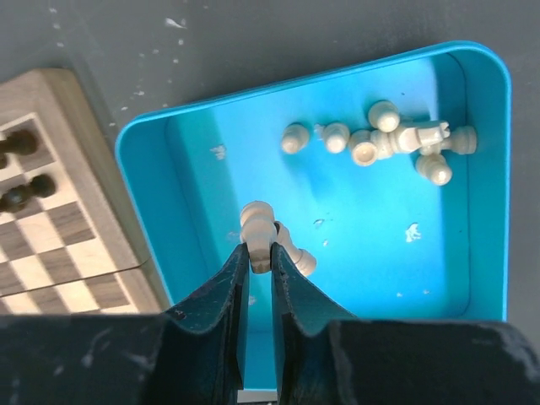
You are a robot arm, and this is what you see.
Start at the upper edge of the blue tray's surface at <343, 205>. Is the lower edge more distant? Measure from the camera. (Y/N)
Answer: Y
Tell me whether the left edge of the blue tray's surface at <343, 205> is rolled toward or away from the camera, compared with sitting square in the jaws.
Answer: away
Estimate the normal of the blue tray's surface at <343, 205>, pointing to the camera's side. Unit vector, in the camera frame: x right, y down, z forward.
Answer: [-0.20, 0.36, -0.91]
